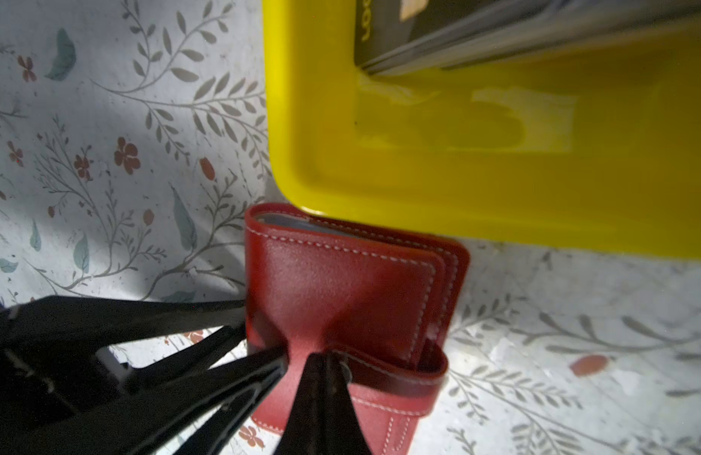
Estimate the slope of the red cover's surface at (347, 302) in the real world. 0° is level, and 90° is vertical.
5 degrees
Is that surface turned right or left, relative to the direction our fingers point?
Left
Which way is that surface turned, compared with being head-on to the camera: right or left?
Left
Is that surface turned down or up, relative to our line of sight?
Down
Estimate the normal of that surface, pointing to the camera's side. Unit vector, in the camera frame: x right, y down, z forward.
x=-0.16, y=0.29, z=-0.94
